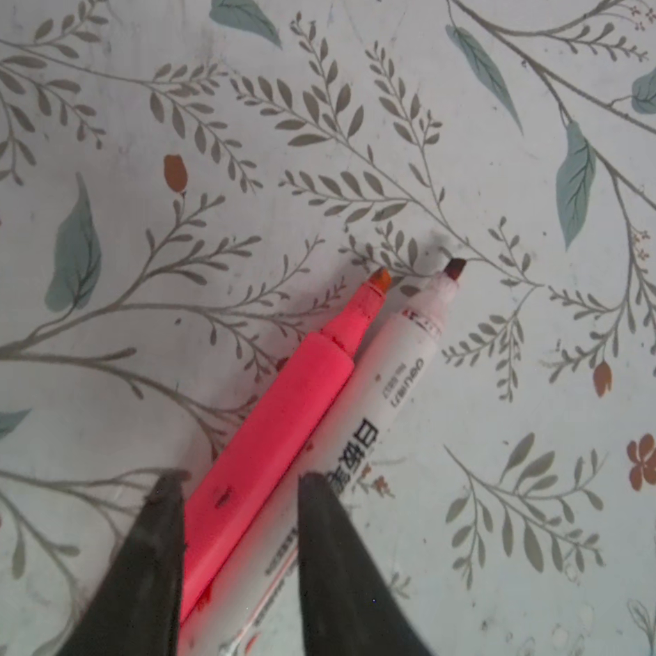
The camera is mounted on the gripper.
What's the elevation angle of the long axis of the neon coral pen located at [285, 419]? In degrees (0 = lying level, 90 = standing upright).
2 deg.
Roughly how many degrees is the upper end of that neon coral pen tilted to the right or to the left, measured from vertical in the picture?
Right by 34 deg.
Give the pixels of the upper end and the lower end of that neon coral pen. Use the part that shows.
[385, 269] and [164, 600]
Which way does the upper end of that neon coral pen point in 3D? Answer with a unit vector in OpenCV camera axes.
(0.58, -0.79, 0.20)
